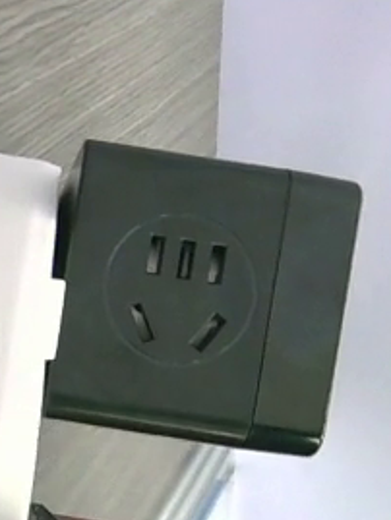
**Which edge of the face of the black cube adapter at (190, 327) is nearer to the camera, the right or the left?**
Left.

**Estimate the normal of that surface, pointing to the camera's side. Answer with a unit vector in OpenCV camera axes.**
x=0.28, y=-0.19, z=-0.94

